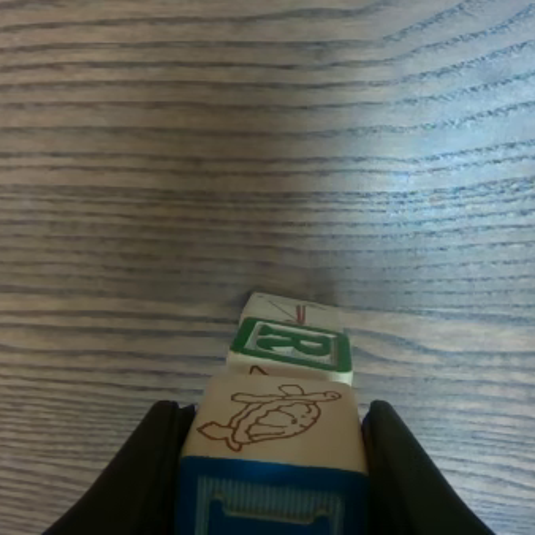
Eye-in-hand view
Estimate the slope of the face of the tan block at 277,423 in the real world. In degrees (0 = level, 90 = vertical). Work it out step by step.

Normal (right, down, forward): [0.04, -0.95, -0.32]
Up: [-0.11, 0.19, -0.98]
Result: 83°

